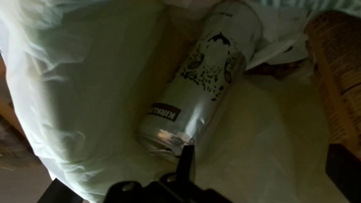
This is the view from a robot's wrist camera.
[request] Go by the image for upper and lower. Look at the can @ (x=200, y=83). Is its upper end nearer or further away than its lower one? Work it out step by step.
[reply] Ends: upper (x=250, y=8); lower (x=153, y=154)
Axis, lower to upper (right, down, forward): x=0.53, y=-0.78, z=0.34
Result: further away
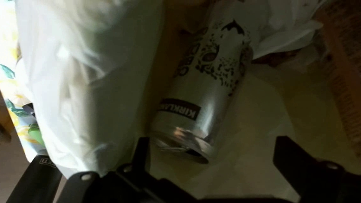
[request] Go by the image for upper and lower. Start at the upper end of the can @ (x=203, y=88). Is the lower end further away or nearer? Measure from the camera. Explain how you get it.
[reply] Ends: lower (x=171, y=155); upper (x=238, y=13)
Axis, upper to lower (right, down, forward): x=-0.42, y=0.85, z=-0.31
Result: nearer
